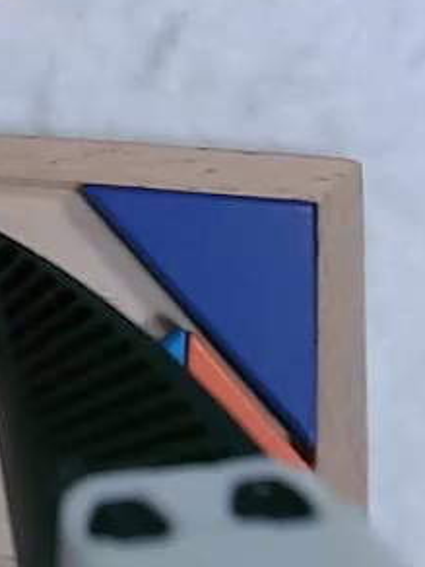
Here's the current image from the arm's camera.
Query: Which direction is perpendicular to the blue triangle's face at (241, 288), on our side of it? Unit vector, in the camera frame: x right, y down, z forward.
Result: [0.16, -0.08, -0.98]
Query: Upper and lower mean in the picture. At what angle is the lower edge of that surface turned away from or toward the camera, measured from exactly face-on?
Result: toward by 5°
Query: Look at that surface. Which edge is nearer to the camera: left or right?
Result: left
